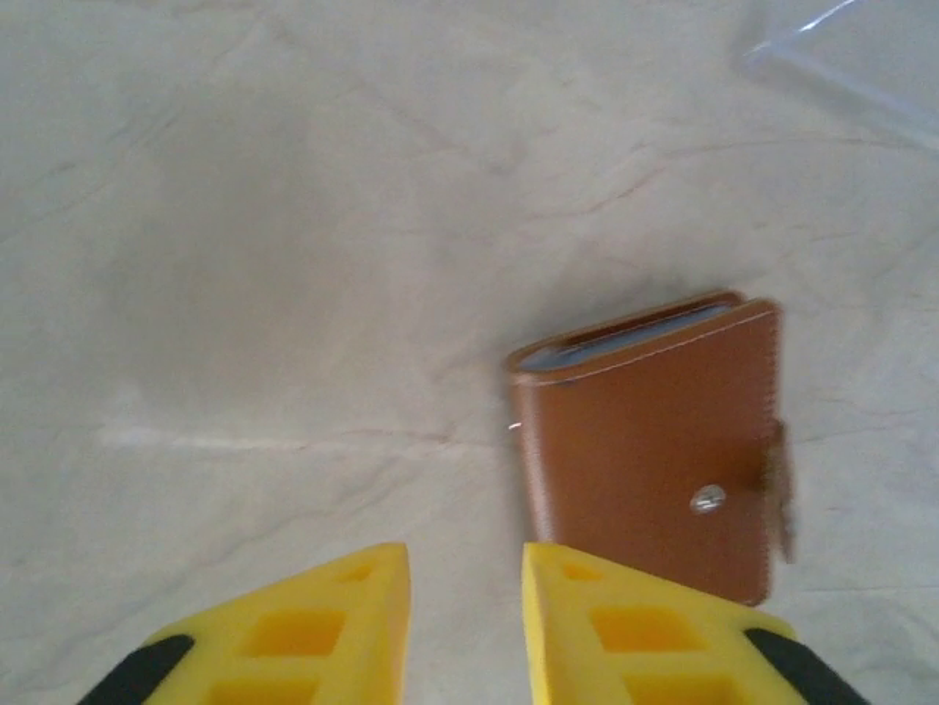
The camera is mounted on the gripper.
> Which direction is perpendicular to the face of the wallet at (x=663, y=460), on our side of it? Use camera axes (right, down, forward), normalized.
[0.32, 0.30, -0.90]
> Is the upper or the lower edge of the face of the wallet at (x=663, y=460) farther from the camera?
the lower edge
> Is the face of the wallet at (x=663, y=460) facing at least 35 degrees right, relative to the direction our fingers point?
nope
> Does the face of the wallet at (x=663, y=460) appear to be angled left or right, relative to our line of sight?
right
